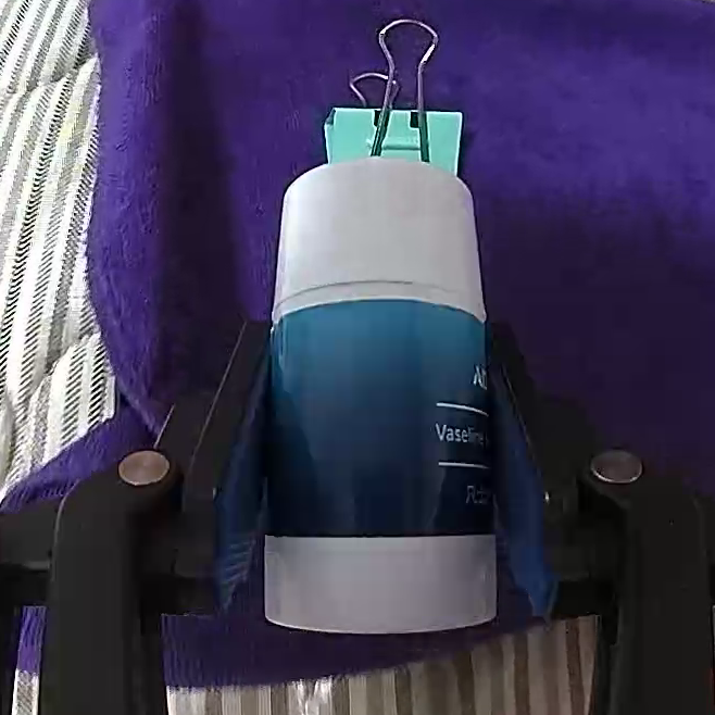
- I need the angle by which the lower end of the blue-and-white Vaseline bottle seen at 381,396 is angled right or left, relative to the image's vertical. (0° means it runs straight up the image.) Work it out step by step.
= Ends: lower 382,632; upper 380,157
Result: 0°.
